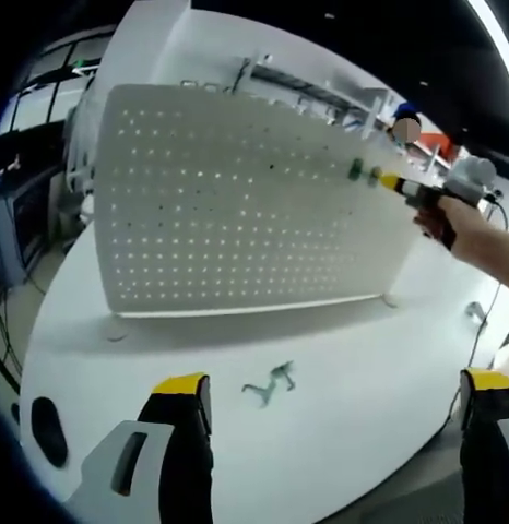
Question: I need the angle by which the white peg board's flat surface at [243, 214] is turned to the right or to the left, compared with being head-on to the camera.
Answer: 13° to the right.

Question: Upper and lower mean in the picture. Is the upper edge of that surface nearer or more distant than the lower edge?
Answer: Nearer.

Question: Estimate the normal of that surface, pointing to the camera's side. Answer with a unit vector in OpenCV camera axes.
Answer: (0.27, 0.52, -0.81)

